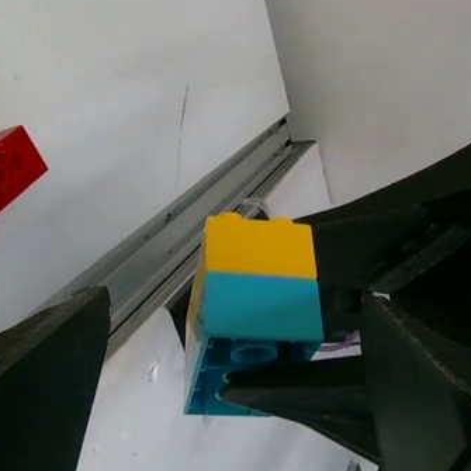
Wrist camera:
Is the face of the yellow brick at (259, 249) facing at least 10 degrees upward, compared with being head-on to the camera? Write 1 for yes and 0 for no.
1
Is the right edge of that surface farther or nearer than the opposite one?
Farther.
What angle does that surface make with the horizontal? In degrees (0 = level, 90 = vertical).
51 degrees.
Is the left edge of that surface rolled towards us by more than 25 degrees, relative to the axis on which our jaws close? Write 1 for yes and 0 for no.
0
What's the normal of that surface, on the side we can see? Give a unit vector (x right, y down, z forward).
[0.22, -0.53, -0.82]
